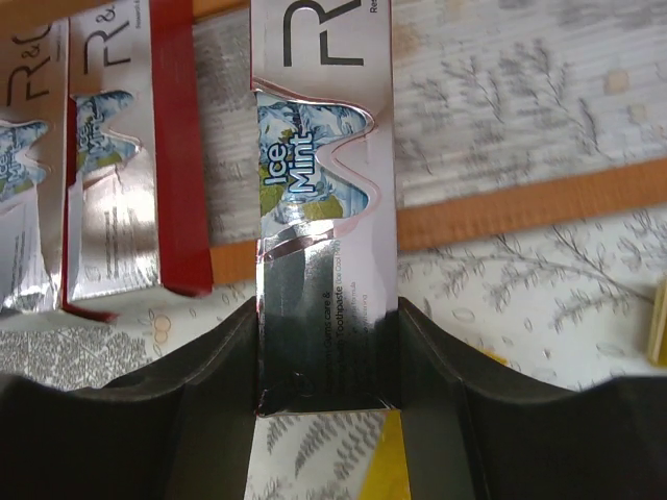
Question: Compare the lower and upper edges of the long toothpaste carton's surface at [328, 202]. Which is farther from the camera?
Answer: Upper.

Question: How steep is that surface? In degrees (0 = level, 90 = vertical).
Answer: 15 degrees.

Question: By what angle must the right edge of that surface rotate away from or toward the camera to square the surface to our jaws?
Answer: Turn it toward the camera by 2 degrees.

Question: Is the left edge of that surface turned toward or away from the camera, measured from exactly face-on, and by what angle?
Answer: Toward by 1 degree.

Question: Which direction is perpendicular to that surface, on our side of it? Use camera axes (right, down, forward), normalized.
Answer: x=0.03, y=-0.08, z=-1.00

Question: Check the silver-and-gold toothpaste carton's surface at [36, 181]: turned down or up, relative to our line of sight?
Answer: Up.

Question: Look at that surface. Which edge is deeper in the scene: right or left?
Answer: Left.

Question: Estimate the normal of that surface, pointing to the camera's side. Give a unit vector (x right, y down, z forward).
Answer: x=-0.19, y=-0.22, z=-0.96

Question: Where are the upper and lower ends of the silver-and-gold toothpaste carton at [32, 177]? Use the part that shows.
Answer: [40, 12] and [24, 329]

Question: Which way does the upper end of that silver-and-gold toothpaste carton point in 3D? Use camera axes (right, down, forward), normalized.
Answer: x=-0.13, y=-0.96, z=0.25

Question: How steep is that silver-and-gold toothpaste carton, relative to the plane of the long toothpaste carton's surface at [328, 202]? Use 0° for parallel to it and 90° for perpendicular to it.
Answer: 10 degrees.

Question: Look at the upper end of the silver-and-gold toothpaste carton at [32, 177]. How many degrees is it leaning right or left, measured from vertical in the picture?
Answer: Right by 3 degrees.

